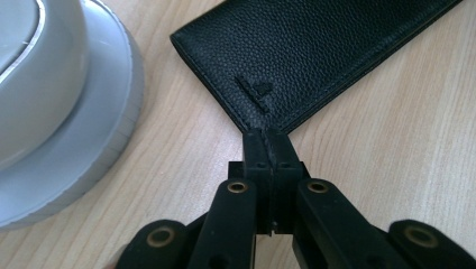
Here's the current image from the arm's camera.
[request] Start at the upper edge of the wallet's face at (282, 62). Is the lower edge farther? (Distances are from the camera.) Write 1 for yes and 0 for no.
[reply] 0
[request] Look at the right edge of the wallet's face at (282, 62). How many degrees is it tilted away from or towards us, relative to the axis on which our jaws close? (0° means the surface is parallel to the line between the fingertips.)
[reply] towards us by 3°
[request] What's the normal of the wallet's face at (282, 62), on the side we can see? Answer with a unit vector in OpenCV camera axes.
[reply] x=-0.05, y=-0.27, z=-0.96
